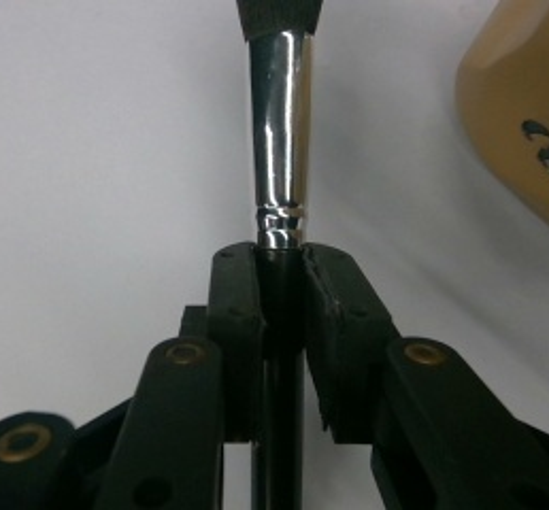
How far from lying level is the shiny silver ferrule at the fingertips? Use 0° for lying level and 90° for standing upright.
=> 14°.
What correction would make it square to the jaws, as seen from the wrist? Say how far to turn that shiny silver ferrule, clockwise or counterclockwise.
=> Turn it clockwise by 1°.
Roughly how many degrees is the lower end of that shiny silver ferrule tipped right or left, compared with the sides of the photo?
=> 0°.
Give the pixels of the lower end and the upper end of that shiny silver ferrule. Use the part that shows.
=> (281, 247) and (280, 31)
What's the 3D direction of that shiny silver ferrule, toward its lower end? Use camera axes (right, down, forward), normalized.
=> x=0.01, y=0.99, z=0.13
